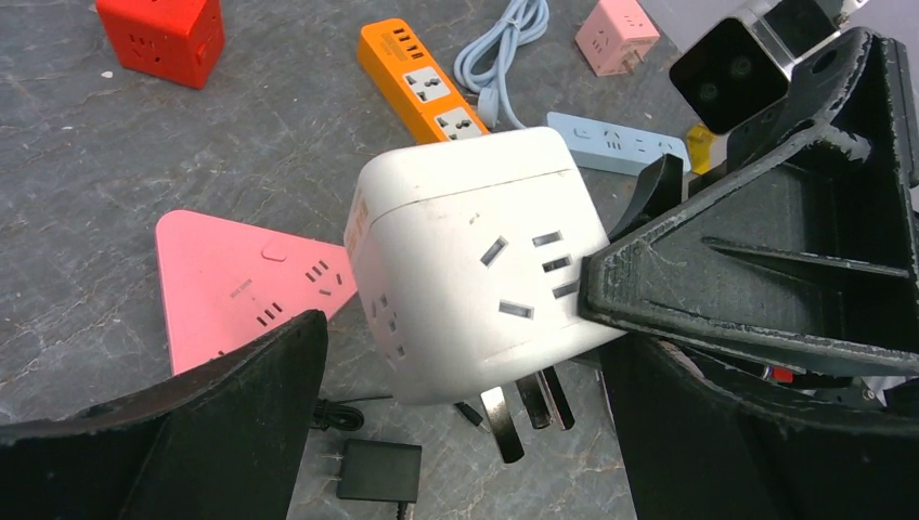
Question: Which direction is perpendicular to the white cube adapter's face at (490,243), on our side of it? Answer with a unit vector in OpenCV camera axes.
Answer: (0.25, -0.26, -0.93)

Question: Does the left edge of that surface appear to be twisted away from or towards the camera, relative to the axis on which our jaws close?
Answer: towards the camera

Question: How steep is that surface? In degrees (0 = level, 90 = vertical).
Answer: 9°

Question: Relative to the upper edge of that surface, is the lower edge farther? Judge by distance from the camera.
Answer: no

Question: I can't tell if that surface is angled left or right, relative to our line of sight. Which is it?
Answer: right

